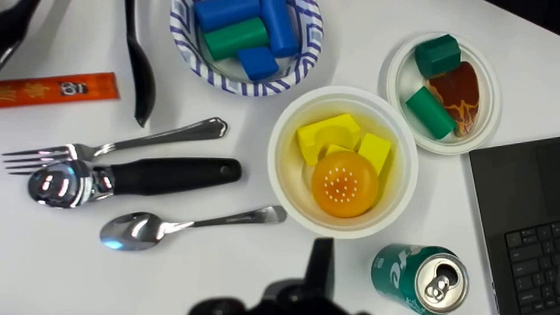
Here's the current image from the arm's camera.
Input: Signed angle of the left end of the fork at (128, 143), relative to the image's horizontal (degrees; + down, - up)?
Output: 9
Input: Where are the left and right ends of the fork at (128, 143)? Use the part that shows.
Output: (4, 164) and (228, 127)
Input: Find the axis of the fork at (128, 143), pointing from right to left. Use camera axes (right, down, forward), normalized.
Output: (-0.97, 0.20, -0.12)
